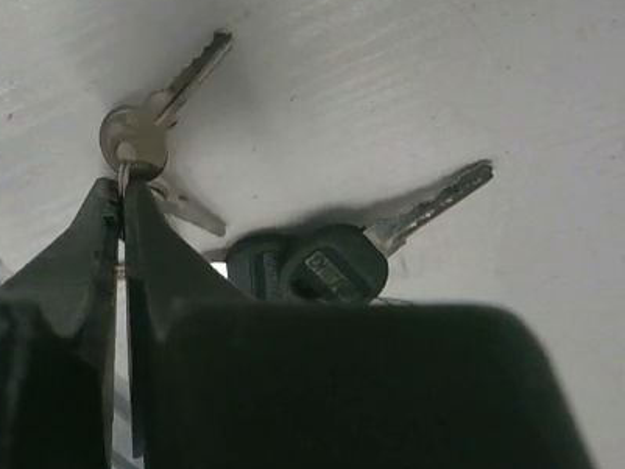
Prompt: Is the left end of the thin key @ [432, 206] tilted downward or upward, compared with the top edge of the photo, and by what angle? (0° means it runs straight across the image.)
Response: 34° down.

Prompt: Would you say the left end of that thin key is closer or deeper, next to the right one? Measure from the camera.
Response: Deeper.

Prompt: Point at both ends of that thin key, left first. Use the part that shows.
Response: [374, 245] and [492, 165]

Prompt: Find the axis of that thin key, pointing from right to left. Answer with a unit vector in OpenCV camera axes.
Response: x=-0.75, y=0.56, z=0.34

